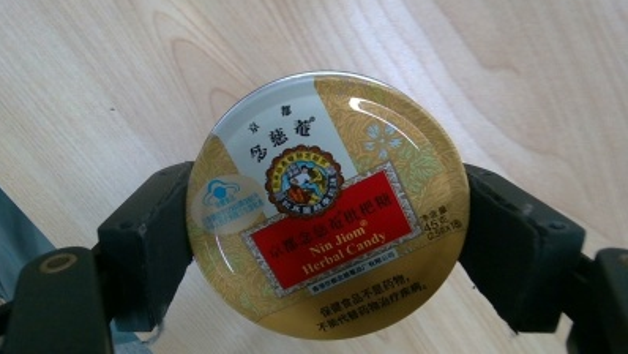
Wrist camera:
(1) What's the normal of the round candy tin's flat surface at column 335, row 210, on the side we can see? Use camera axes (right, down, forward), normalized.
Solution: x=0.06, y=0.25, z=-0.97
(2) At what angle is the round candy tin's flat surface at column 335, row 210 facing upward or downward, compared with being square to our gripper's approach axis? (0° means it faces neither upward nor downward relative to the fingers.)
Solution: upward by 6°
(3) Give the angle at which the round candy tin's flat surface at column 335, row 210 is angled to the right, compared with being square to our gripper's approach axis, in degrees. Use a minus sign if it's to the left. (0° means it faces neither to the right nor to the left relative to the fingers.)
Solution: 0
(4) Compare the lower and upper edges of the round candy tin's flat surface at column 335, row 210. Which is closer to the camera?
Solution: the upper edge
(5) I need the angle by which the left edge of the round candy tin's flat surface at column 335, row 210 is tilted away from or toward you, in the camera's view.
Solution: toward me by 7°
